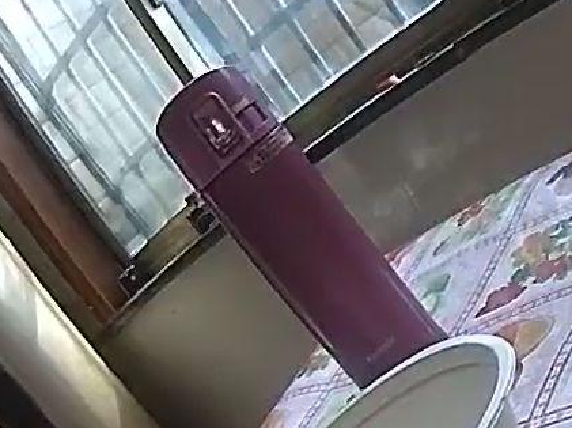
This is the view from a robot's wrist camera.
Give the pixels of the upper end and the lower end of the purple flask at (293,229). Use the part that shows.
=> (186,85) and (407,369)
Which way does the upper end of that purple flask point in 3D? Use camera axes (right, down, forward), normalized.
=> (-0.63, -0.77, -0.11)
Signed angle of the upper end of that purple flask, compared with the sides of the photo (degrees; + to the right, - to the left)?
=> -38
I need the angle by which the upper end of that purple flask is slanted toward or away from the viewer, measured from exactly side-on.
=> toward by 8°
